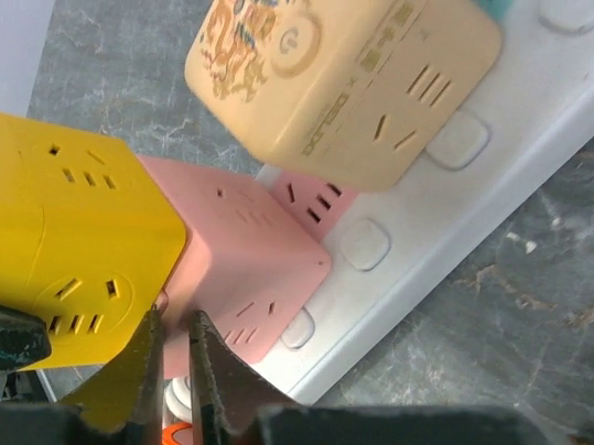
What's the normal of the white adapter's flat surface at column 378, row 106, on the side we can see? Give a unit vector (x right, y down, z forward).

(0.55, 0.62, -0.56)

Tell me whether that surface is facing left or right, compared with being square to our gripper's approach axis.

Right.

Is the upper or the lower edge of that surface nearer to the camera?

The upper edge.

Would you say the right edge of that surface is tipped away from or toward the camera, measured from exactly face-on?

Away from the camera.

